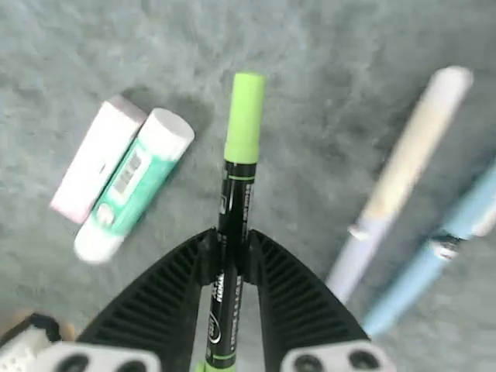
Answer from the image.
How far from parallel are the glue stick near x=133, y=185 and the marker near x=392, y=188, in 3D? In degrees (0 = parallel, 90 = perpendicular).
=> 17°
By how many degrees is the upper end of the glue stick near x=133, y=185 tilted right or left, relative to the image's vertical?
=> 30° right
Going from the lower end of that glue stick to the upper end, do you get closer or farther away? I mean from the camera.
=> closer
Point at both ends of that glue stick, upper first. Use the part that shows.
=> x=174, y=113 and x=88, y=262
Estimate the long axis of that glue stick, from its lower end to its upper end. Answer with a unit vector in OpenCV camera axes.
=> (0.55, -0.74, -0.38)
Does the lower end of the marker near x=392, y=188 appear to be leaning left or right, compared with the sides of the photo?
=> left
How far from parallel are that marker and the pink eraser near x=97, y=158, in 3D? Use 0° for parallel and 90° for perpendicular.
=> 19°
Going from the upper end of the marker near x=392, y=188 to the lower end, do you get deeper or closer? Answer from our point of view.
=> deeper
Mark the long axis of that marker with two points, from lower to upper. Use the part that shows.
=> x=334, y=297 and x=459, y=66
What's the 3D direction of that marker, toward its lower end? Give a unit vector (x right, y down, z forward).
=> (-0.29, 0.86, 0.42)
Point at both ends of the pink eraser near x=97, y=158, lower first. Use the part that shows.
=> x=62, y=217 and x=129, y=101
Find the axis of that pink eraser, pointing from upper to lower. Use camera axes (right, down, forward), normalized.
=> (-0.59, 0.72, 0.37)
